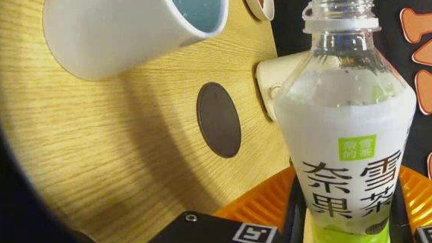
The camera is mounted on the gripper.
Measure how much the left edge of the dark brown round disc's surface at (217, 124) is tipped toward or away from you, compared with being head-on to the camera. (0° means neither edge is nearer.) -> Toward me by 60 degrees
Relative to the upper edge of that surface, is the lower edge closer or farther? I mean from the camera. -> Closer
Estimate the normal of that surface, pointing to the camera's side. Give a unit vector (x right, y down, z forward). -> (0.85, -0.19, -0.50)
